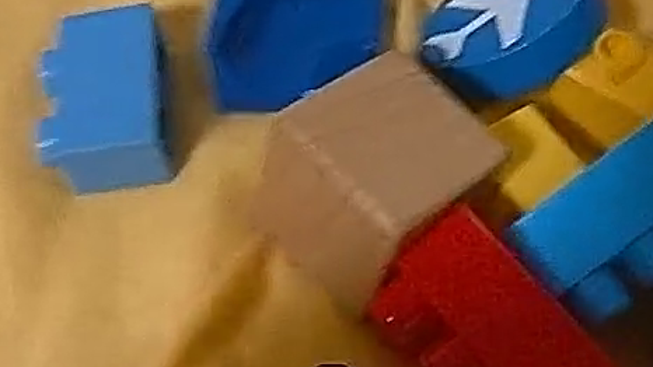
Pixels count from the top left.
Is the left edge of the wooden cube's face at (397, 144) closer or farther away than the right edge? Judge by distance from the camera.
closer
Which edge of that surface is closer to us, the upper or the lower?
the lower edge
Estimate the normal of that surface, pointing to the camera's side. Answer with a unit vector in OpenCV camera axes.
(0.17, -0.54, -0.82)
